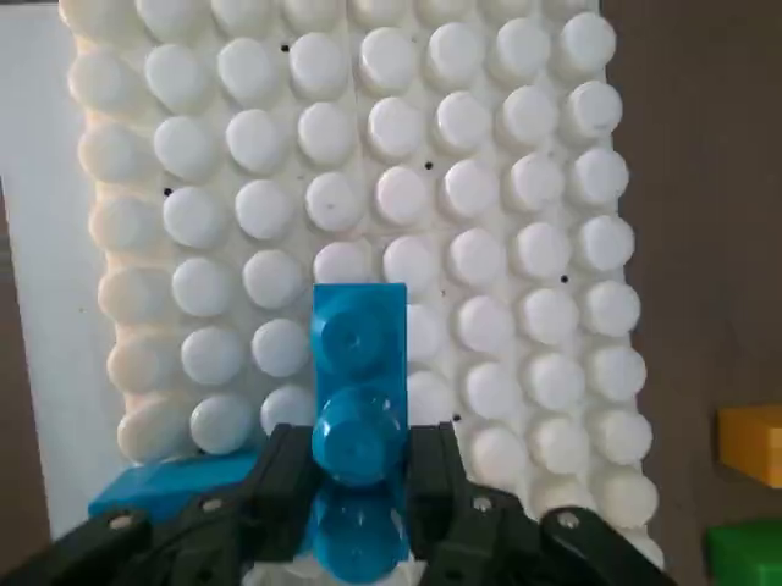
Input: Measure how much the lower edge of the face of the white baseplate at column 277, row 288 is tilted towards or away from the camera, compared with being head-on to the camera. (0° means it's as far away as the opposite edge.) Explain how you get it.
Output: Normal (right, down, forward): (0.07, 0.02, -1.00)
Result: 0 deg
